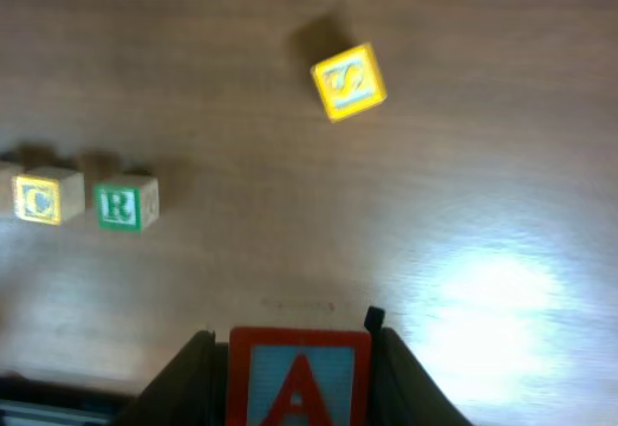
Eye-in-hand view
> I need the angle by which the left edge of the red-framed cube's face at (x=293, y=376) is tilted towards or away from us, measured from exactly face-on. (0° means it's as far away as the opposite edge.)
Towards by 7°
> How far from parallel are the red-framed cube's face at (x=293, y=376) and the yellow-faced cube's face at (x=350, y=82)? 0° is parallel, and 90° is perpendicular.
20°
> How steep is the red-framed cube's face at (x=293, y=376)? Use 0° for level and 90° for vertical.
21°
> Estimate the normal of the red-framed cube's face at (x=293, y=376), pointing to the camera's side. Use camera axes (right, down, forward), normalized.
(0.16, 0.00, -0.99)
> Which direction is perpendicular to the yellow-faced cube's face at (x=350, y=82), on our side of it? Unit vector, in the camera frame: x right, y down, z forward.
(-0.01, 0.31, -0.95)
